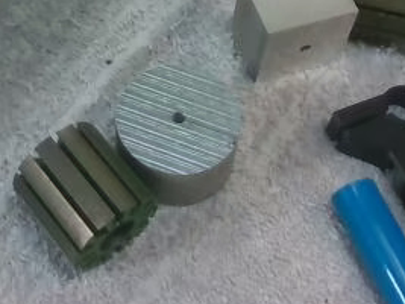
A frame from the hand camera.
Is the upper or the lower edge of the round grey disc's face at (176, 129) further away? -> Upper.
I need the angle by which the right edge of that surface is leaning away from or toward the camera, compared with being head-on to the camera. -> 6° away.
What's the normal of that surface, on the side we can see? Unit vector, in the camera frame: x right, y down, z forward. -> x=0.12, y=-0.46, z=-0.88
